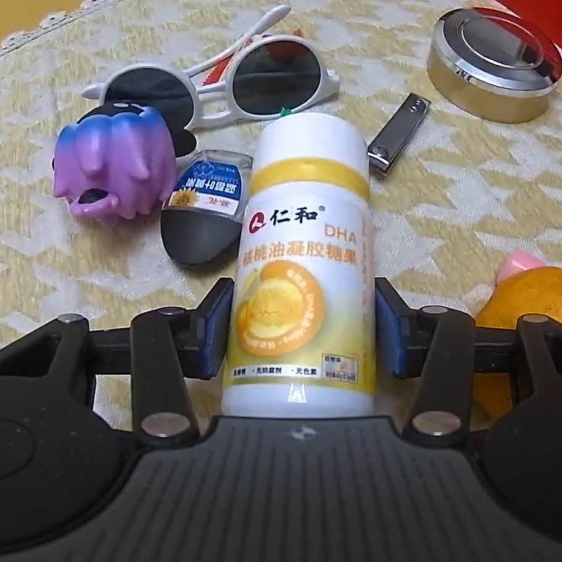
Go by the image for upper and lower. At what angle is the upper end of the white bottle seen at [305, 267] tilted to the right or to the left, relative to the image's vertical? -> 3 degrees to the right
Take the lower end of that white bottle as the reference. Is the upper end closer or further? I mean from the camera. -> further
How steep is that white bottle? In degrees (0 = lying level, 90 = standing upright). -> 4 degrees
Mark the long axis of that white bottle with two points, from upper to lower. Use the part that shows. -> [312, 113] and [298, 420]
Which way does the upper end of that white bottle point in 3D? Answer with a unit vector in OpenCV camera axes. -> (0.07, -0.87, 0.48)
